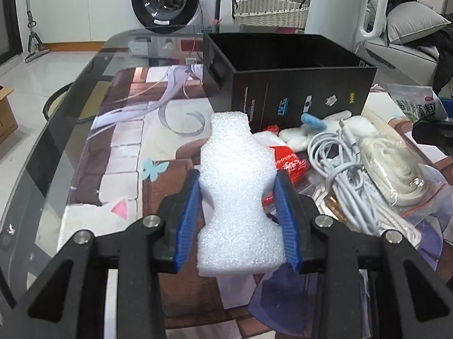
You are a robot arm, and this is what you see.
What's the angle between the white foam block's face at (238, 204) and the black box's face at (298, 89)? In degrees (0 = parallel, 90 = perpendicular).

81 degrees

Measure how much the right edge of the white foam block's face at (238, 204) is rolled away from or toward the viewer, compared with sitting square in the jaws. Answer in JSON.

{"direction": "away", "degrees": 5}

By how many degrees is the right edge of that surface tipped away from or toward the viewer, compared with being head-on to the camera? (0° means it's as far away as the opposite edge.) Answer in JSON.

{"direction": "away", "degrees": 6}

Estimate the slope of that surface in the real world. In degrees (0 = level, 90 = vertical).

8 degrees

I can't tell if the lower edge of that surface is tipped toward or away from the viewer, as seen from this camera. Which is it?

toward

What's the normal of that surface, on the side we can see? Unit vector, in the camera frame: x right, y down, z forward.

x=0.06, y=-0.57, z=-0.82

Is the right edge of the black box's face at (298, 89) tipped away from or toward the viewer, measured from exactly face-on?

away

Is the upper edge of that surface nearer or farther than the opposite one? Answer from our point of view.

nearer

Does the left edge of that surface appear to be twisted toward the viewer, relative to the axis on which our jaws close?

yes

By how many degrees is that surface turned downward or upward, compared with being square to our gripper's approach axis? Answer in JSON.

{"direction": "down", "degrees": 19}

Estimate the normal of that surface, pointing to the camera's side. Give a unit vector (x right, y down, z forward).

x=0.30, y=0.70, z=-0.65

